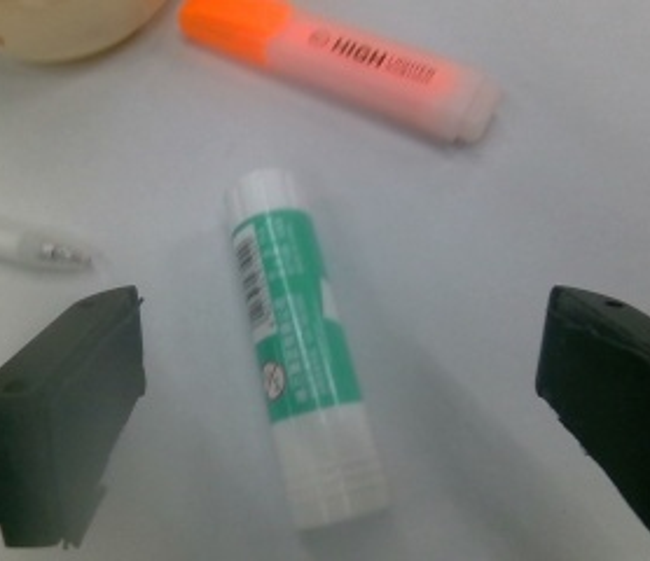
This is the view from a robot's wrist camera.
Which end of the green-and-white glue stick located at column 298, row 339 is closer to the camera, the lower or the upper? lower
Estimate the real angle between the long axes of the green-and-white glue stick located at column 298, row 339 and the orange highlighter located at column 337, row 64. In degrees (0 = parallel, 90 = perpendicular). 51°
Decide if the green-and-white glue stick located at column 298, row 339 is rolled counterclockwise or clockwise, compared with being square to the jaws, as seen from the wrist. counterclockwise
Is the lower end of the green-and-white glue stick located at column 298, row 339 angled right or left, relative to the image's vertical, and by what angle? right by 12°
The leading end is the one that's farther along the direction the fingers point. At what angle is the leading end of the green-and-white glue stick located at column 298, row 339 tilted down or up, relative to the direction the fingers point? up by 51°
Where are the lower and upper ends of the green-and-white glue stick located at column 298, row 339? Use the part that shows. column 337, row 522 and column 263, row 170
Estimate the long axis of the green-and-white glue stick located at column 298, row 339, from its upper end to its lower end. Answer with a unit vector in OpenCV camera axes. [0.22, 0.92, -0.34]
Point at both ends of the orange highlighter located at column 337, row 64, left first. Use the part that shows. column 177, row 16 and column 493, row 112
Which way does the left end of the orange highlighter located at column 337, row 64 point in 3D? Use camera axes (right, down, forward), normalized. [-0.89, -0.39, 0.22]
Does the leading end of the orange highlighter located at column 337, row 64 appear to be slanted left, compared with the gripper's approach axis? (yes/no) yes
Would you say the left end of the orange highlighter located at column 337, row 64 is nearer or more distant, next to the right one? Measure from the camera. more distant
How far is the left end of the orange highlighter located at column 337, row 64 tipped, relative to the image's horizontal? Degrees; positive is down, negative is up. -17
